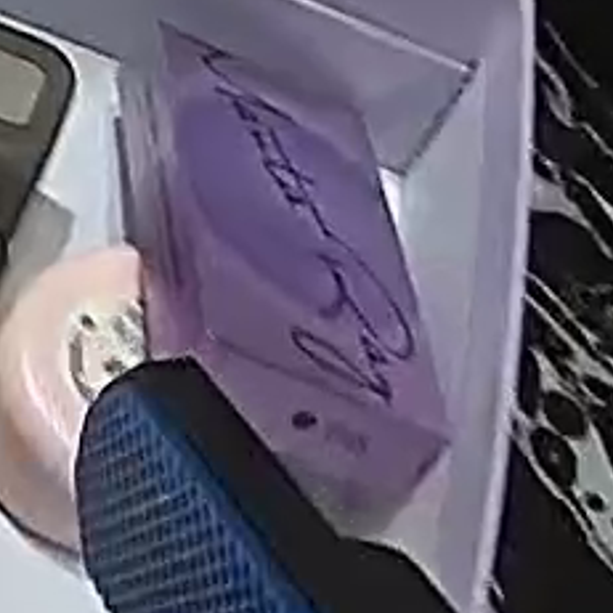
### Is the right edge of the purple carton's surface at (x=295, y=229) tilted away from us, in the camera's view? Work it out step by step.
Normal (right, down, forward): x=0.57, y=-0.66, z=-0.49
Result: Yes.

